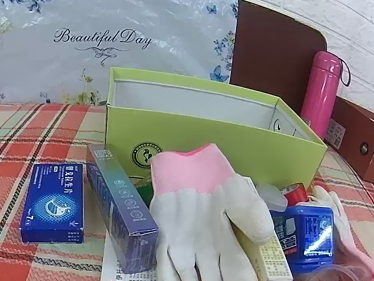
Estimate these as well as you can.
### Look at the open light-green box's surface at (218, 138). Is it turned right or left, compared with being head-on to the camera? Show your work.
Normal (right, down, forward): x=0.16, y=0.49, z=-0.86
Result: right

